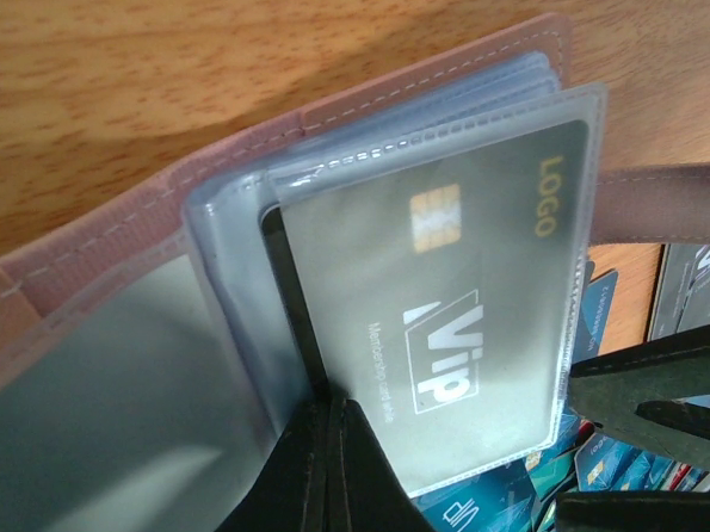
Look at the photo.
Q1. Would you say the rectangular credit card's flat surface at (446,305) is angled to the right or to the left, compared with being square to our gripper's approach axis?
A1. Right

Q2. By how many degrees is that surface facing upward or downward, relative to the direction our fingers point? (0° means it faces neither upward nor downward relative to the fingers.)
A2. Down by 6 degrees

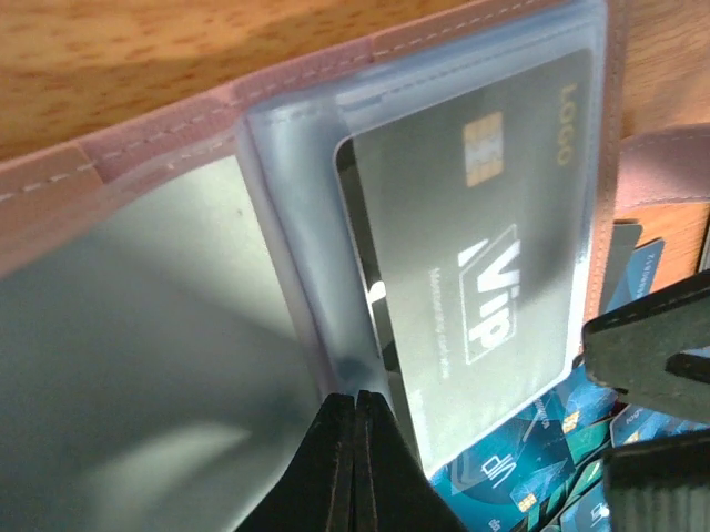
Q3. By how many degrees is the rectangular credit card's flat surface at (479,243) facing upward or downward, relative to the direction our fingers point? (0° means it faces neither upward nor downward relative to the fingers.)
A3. Down by 1 degree

